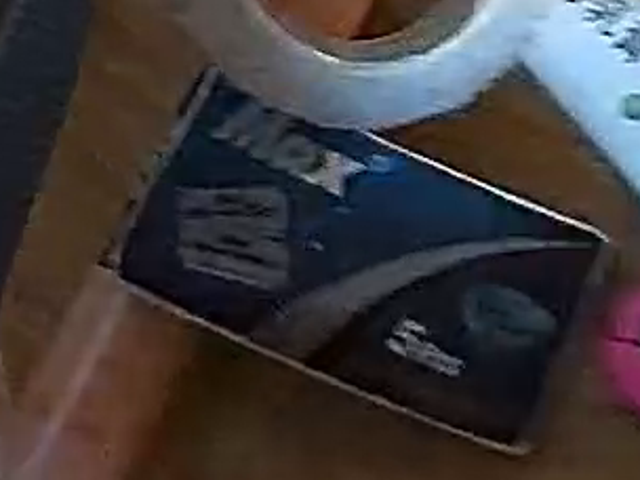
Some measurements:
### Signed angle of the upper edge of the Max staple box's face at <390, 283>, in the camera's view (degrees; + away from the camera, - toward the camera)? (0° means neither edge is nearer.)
4

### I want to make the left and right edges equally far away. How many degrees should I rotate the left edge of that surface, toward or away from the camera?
Turn it 6° away from the camera

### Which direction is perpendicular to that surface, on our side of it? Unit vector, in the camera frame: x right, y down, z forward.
x=0.06, y=-0.10, z=-0.99

